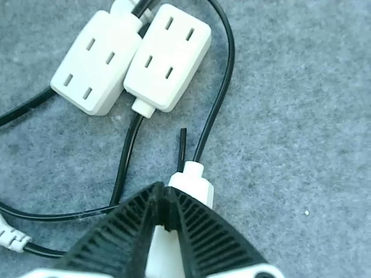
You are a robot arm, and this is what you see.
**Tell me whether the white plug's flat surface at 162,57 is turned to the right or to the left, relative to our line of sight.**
to the left

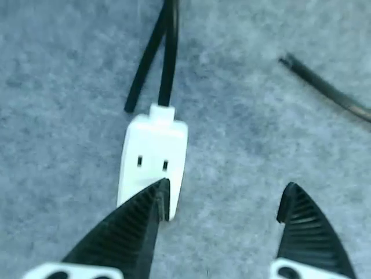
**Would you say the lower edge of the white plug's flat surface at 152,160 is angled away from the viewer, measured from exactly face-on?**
yes

